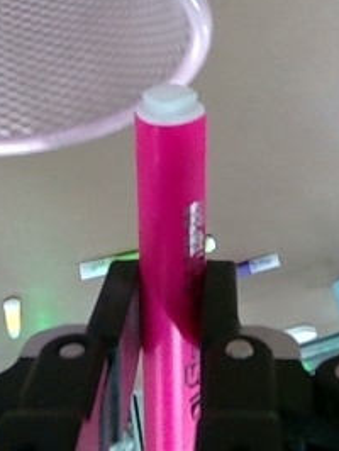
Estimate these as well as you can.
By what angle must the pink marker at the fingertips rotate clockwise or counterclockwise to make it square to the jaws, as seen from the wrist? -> Turn it counterclockwise by 3°
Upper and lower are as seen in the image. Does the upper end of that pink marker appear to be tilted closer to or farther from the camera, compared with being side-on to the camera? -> Closer to the camera
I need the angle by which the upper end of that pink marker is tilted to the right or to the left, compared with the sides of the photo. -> To the right by 1°
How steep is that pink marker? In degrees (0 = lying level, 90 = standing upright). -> 40°
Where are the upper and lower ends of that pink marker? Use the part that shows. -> 174,85 and 171,450
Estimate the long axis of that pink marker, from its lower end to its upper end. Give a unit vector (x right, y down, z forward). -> x=0.00, y=-0.85, z=-0.52
